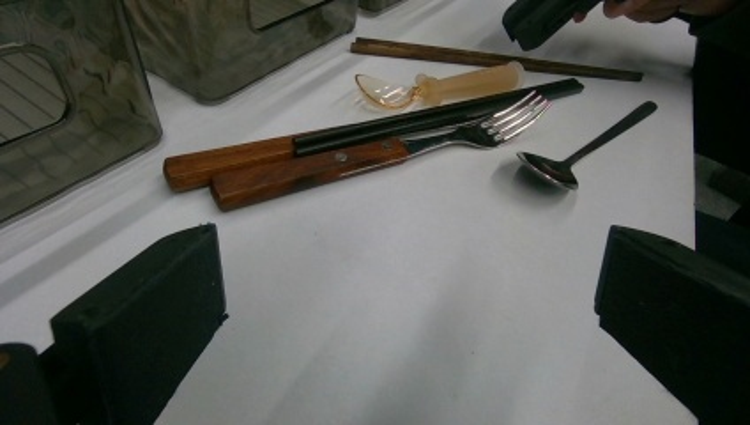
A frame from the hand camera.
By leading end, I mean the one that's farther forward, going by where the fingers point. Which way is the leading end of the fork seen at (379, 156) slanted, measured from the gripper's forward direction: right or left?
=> right
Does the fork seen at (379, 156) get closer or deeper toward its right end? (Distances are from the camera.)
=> deeper
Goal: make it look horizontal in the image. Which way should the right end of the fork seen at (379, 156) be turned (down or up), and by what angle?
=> turn it down by 13 degrees
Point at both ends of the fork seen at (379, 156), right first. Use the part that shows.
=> (551, 116) and (212, 195)
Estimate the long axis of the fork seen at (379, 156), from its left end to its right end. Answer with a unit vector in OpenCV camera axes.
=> (0.85, -0.26, 0.45)
